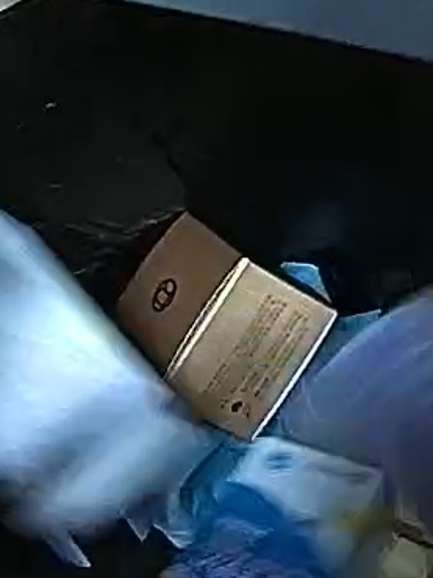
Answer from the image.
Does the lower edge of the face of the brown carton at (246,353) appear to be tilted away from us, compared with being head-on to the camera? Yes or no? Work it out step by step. Normal (right, down, forward): (0.26, 0.27, -0.93)
Result: Yes.
